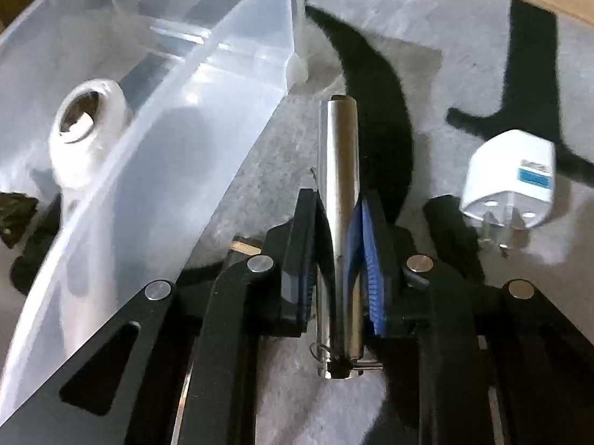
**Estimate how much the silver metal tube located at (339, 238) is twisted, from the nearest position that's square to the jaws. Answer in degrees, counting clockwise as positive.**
0

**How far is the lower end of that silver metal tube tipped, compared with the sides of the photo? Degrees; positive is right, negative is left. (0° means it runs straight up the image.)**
0

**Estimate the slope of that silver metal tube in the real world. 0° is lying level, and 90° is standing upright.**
6°

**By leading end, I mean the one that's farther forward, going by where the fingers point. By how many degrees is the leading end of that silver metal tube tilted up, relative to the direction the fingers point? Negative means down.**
46

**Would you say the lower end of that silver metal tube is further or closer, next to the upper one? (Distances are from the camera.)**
closer

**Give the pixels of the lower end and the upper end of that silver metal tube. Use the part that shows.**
(339, 378) and (339, 95)

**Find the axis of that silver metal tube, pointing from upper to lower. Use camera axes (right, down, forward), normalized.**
(-0.04, 0.98, -0.19)

